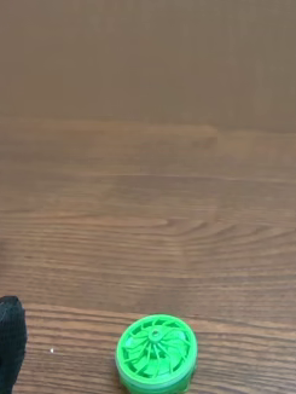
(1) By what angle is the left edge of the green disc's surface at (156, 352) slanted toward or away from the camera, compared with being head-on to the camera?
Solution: 4° away from the camera
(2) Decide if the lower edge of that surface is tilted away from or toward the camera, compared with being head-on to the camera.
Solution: toward the camera
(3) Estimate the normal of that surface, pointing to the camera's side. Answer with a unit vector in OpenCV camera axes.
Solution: x=-0.06, y=-0.82, z=-0.57
